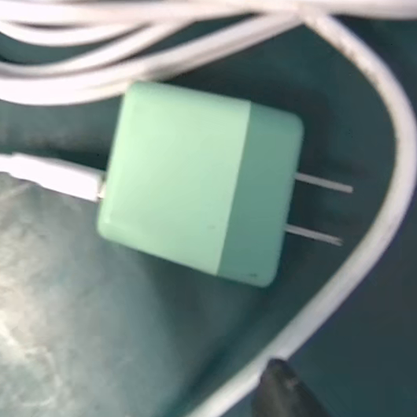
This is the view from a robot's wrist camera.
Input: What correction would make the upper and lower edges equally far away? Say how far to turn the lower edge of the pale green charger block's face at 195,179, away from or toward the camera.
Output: Turn it 4° toward the camera
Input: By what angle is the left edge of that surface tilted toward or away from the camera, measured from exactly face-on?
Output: 3° away from the camera
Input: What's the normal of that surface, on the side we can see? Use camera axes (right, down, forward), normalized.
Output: [-0.03, 0.11, -0.99]
